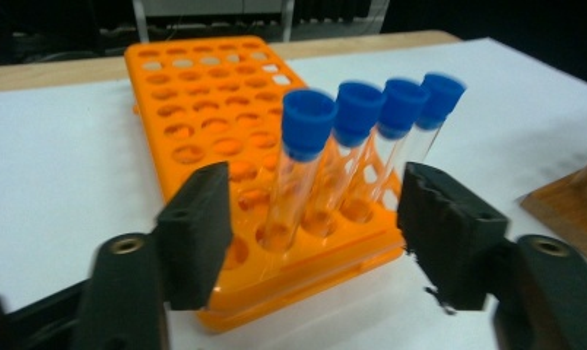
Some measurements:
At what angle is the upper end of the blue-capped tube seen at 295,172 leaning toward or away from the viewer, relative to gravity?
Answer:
toward by 4°
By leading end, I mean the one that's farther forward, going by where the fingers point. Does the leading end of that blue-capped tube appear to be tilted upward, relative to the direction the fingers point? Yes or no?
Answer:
no
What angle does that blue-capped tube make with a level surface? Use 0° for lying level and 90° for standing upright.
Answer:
85°
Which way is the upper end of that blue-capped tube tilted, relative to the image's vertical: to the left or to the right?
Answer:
right
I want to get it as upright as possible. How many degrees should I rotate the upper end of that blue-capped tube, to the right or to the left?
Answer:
turn it left by 3°
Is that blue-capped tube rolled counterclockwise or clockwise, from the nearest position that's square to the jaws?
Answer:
CW
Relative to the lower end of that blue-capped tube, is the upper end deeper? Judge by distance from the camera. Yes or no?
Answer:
no
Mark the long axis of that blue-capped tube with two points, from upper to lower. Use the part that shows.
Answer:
316,91 and 274,252
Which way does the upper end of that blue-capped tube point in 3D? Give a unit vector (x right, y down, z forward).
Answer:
(0.17, -0.66, -0.73)
